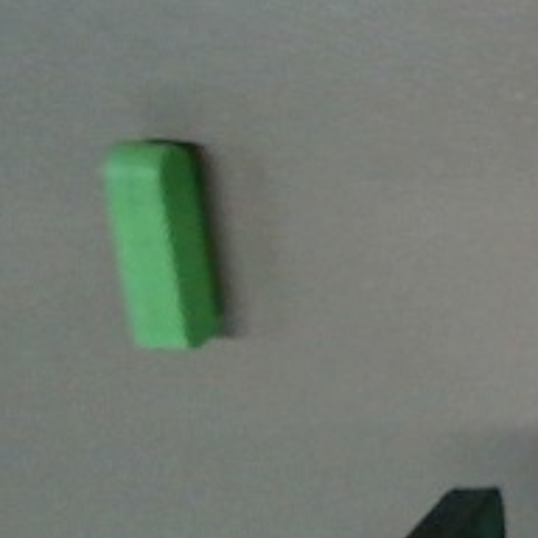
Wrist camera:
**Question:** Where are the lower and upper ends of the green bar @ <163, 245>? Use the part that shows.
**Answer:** <177, 350> and <148, 141>

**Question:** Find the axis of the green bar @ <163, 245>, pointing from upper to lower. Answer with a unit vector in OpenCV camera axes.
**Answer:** (0.11, 0.92, 0.37)

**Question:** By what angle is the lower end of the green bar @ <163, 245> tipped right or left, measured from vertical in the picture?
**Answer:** right by 8°

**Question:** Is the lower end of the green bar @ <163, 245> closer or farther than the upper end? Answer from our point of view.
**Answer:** farther

